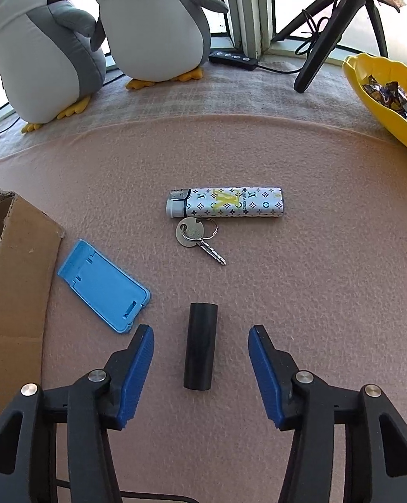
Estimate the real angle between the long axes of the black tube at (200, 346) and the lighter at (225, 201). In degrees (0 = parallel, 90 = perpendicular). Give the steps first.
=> Ends: lower (197, 390); upper (203, 303)
Axis, upper to lower (right, down, forward): [-0.07, 0.95, -0.31]
Other ends: right (284, 203); left (166, 203)
Other axis, left to right: [0.98, 0.02, -0.18]
Result: 90 degrees
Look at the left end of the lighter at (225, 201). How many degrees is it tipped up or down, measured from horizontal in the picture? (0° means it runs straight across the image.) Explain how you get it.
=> Ends: left (166, 203); right (284, 203)
Result: 0 degrees
